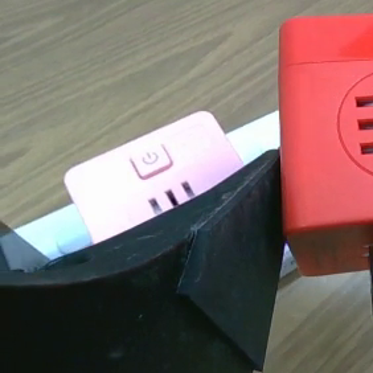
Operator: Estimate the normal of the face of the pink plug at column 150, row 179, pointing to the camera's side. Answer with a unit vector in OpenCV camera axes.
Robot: (-0.14, -0.44, -0.89)
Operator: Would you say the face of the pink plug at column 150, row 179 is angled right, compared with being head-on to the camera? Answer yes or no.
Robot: no
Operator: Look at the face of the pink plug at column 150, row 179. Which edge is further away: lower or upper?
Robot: upper
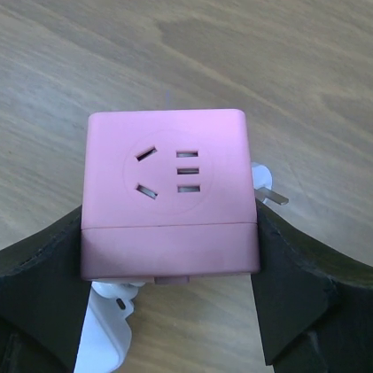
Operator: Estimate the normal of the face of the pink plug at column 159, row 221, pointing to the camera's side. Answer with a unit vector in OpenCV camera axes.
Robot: (0.00, -0.32, -0.95)
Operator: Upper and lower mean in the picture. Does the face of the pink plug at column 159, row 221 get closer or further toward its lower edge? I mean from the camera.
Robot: closer
